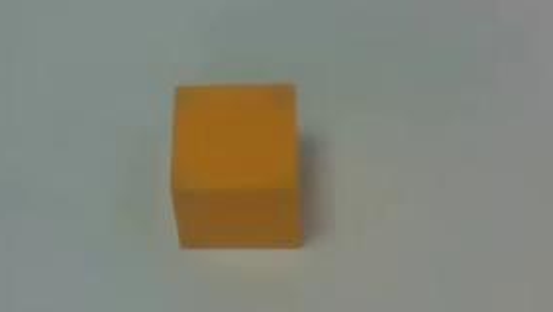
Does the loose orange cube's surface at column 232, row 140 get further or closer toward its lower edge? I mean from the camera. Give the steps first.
Normal (right, down, forward): (-0.01, -0.56, -0.83)
Result: closer
